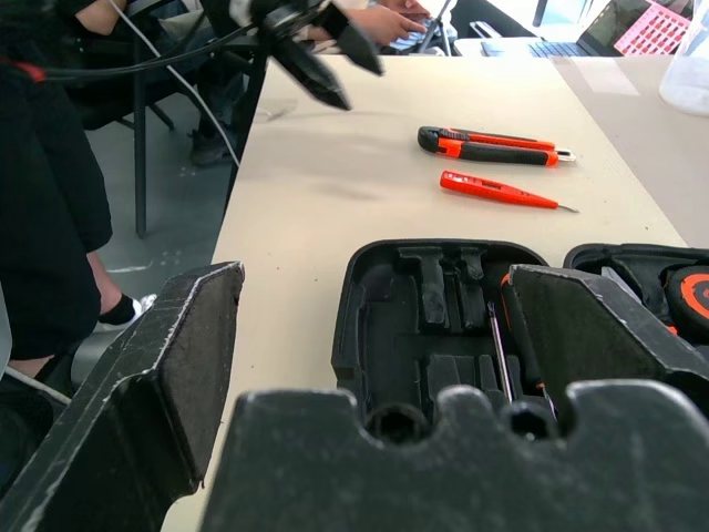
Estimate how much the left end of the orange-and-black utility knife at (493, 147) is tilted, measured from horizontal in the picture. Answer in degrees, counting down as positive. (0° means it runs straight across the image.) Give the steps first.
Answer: Ends: left (417, 138); right (575, 157)
Result: -7
